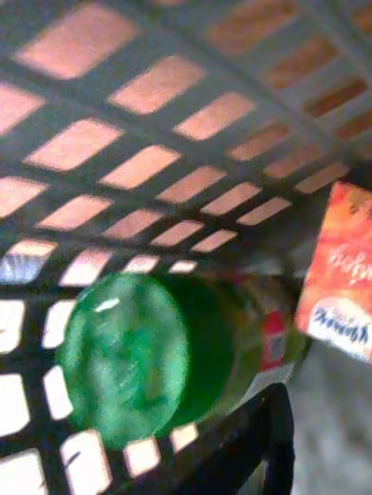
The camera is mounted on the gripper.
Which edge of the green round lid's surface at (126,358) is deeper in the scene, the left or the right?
Left
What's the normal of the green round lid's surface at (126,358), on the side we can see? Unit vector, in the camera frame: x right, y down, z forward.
x=-0.72, y=-0.06, z=-0.69
